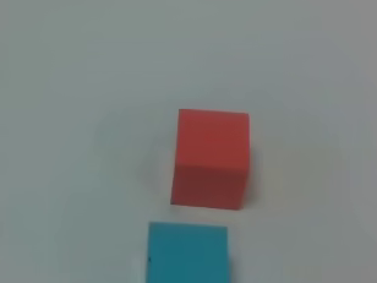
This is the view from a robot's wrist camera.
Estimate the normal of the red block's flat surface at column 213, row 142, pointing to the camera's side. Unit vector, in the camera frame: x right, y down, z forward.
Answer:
[0.08, -0.63, -0.78]
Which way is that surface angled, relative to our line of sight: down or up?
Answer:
Up.
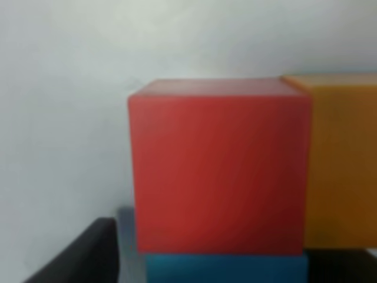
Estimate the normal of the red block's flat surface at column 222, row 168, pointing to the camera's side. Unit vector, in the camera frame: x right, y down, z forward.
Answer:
[-0.05, 0.28, -0.96]
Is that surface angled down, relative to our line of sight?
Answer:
Yes.
